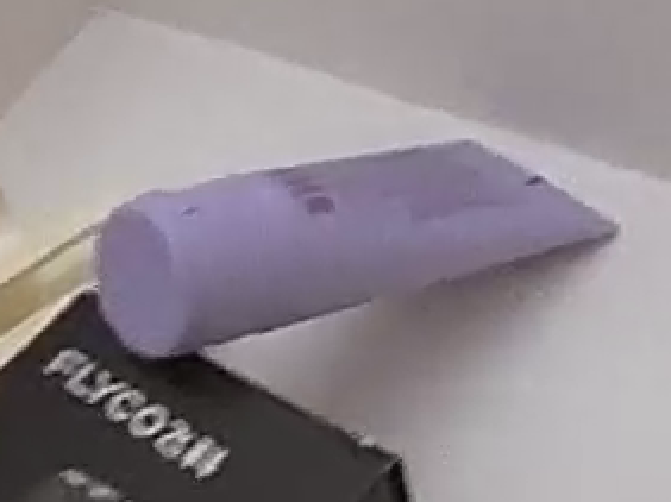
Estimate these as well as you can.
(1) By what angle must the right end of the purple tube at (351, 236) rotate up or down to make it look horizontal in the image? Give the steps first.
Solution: Ends: right (608, 191); left (95, 281)
Result: Turn it down by 10°.
